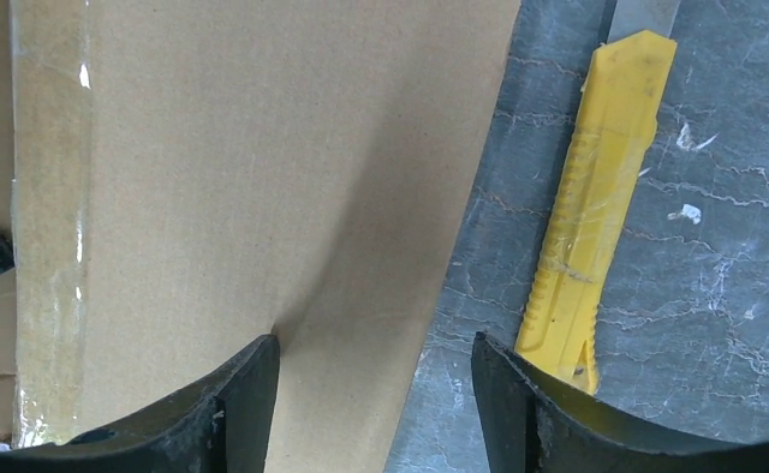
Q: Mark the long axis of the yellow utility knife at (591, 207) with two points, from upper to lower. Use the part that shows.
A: (648, 0) and (543, 379)
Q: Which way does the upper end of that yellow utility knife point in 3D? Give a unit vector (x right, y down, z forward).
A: [0.13, -0.96, -0.24]
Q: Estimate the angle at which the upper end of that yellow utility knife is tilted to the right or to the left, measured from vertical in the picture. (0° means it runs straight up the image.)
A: 16° to the right
